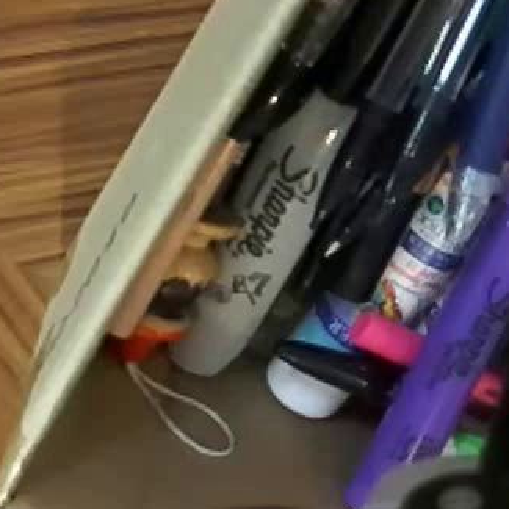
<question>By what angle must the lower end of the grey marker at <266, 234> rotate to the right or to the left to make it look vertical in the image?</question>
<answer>turn it 23° right</answer>
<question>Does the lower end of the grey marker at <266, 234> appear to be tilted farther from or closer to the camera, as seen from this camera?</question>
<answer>farther</answer>
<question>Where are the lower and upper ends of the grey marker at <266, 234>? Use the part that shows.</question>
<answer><205, 378> and <325, 94></answer>
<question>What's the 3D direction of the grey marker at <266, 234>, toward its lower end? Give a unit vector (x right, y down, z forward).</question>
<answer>x=-0.33, y=0.82, z=0.47</answer>
